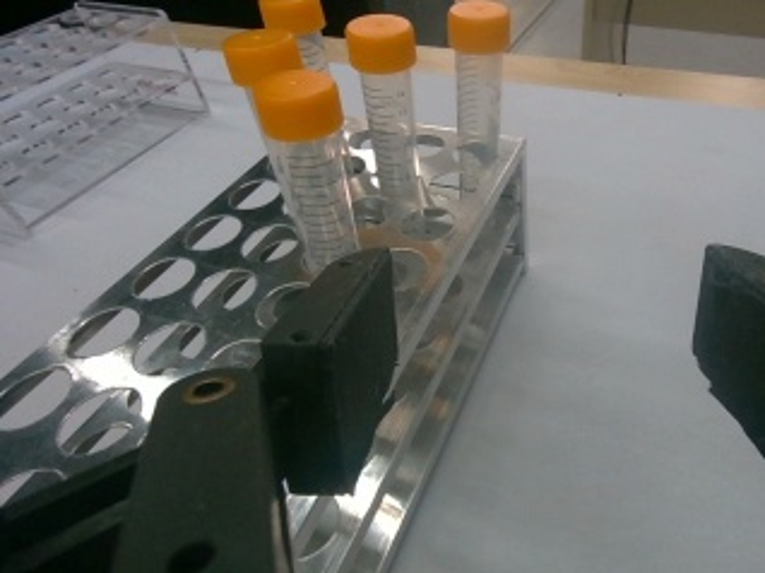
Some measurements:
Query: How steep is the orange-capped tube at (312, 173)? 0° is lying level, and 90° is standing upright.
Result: 85 degrees
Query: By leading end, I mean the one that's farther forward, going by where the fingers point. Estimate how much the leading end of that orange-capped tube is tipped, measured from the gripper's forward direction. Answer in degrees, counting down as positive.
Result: 64
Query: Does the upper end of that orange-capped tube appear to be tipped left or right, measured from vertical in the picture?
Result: Left
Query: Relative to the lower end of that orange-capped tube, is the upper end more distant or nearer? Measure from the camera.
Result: Nearer
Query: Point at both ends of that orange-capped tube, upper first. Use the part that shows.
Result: (286, 71) and (336, 267)
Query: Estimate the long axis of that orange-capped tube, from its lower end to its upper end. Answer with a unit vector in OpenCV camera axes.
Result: (-0.13, -0.72, -0.68)
